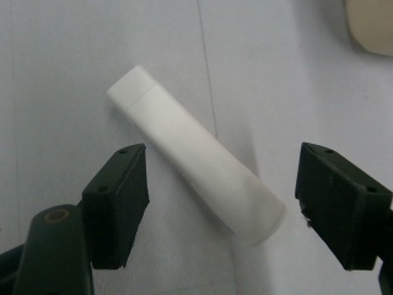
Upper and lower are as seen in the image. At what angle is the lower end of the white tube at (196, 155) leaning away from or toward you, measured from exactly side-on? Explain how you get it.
Ends: lower (272, 233); upper (122, 77)
Axis, upper to lower (right, down, forward): [0.69, 0.72, -0.01]
Result: Away by 1 degree.
